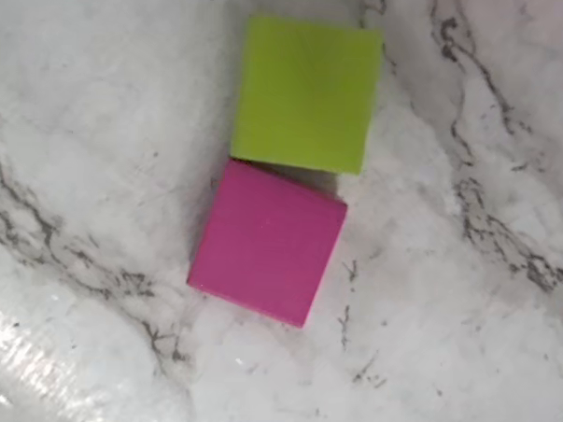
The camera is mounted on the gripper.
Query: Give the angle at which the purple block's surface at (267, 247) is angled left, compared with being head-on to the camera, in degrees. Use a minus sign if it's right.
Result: -3
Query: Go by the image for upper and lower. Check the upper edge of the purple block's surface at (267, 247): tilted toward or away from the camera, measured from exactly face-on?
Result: toward
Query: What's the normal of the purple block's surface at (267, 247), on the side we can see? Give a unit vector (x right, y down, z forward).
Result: x=0.08, y=0.18, z=-0.98
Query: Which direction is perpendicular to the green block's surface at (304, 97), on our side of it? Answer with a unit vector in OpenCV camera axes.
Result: x=0.10, y=0.20, z=-0.97
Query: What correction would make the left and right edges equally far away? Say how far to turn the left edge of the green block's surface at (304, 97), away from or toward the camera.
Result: turn it 8 degrees away from the camera
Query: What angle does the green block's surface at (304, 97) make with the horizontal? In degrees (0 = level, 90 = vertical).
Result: 1 degree
